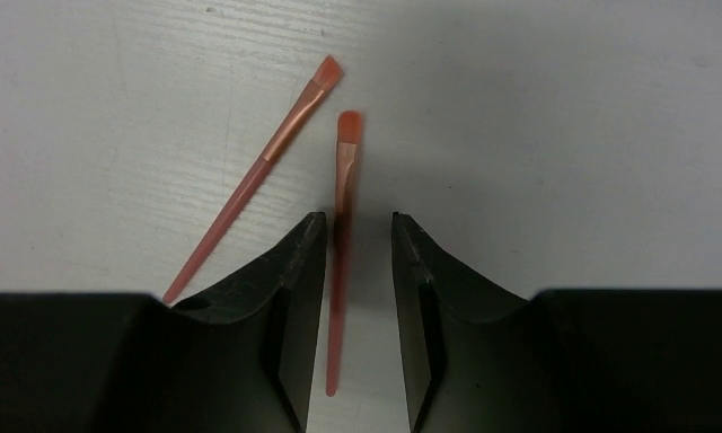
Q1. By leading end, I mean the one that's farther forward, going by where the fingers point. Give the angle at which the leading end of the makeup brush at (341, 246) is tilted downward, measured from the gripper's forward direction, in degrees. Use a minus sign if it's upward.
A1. -54

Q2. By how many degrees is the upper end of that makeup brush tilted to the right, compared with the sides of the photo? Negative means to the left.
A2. 4

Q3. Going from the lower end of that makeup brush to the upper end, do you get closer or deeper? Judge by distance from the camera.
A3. Closer

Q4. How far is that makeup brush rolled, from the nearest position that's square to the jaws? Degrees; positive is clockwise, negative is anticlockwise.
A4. 5

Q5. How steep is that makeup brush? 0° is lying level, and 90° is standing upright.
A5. 0°

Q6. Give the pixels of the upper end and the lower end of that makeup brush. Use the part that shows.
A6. (350, 111) and (332, 396)

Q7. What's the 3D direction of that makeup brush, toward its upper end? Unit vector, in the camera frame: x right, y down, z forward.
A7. (0.07, -0.94, -0.34)

